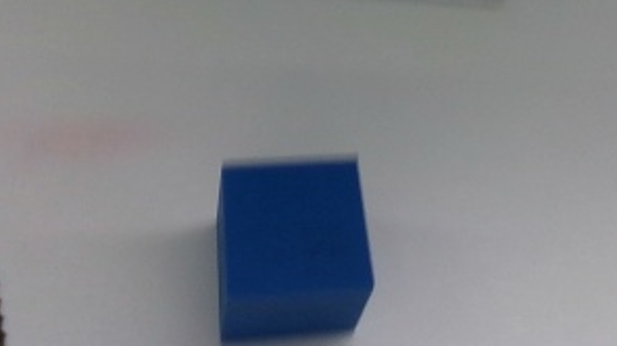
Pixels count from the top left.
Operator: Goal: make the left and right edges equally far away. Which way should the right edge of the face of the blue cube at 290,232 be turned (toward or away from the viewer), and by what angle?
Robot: Turn it toward the viewer by 5 degrees
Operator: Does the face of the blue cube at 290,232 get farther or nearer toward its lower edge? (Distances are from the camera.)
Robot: Nearer
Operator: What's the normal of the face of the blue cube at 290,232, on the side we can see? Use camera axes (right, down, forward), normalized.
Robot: x=0.09, y=-0.41, z=-0.91
